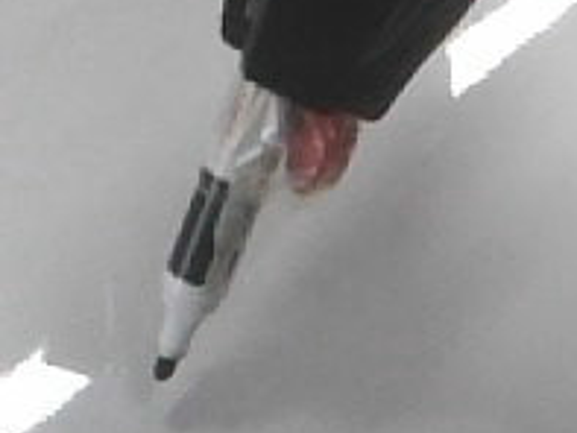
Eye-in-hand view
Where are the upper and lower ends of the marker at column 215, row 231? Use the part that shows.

column 271, row 88 and column 158, row 379

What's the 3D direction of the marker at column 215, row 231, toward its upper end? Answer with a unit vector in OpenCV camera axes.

[0.29, -0.77, -0.56]

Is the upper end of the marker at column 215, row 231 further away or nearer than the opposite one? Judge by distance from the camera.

Nearer.

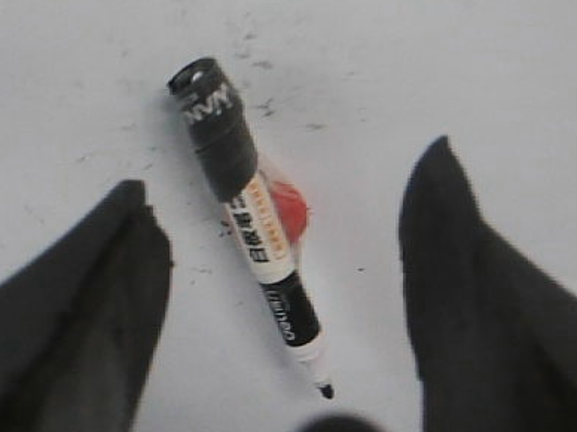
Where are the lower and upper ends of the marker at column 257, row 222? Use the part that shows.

column 329, row 399 and column 191, row 62

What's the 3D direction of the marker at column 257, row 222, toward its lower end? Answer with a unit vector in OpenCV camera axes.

[0.32, 0.79, 0.53]

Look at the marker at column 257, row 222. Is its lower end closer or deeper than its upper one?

Deeper.

